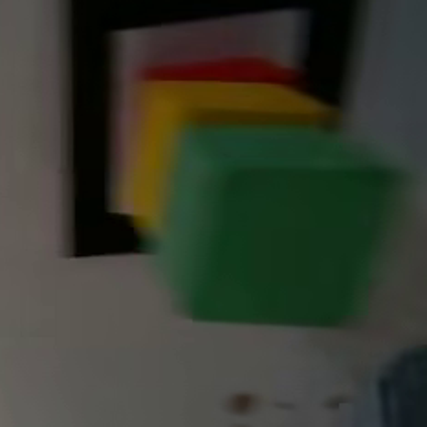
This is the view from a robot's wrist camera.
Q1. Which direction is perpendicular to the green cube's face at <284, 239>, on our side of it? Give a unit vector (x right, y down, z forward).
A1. (0.25, 0.34, -0.91)

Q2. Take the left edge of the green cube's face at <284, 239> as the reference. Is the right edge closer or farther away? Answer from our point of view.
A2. farther away

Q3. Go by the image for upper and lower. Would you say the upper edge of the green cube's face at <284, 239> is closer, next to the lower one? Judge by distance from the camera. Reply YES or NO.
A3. YES

